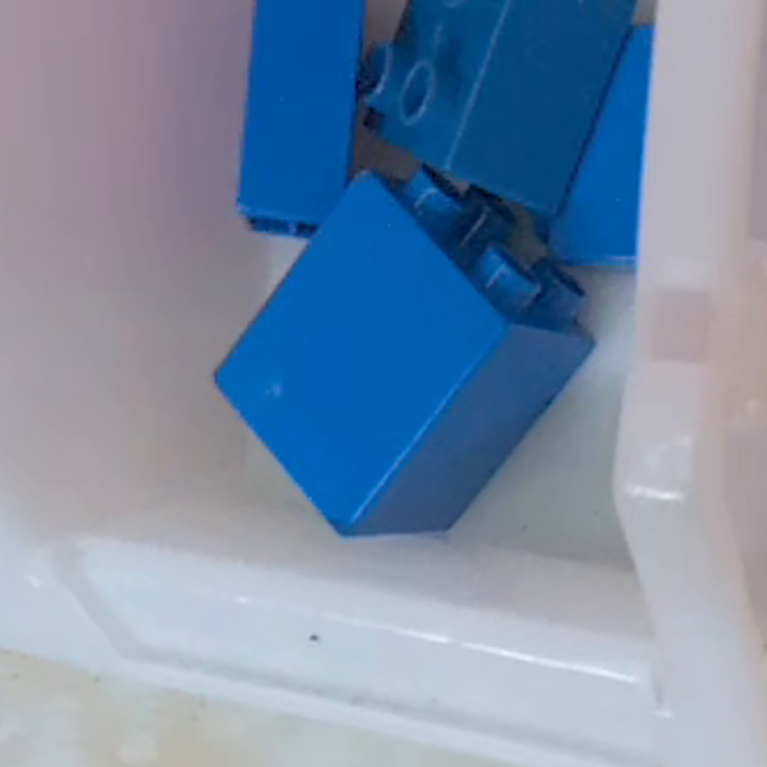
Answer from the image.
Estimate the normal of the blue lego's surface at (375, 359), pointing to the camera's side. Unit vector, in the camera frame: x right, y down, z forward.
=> [-0.49, -0.01, -0.87]
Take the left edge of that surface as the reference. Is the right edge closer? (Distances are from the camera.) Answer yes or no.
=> Yes
